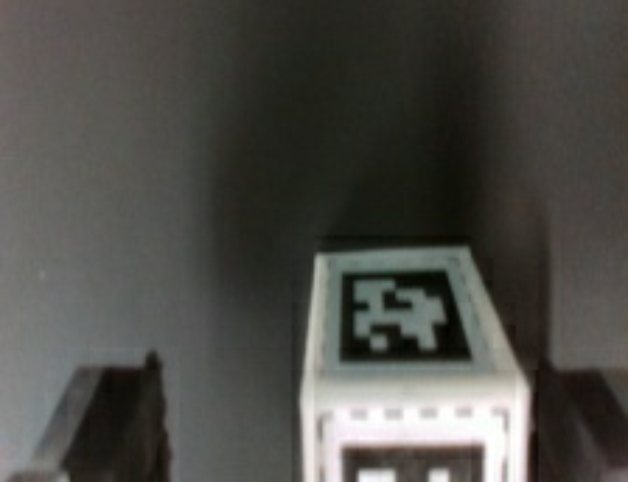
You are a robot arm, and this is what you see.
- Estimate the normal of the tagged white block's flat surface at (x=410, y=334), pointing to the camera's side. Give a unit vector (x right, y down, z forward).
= [-0.06, -0.94, -0.34]
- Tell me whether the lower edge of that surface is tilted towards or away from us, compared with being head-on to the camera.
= Towards us.
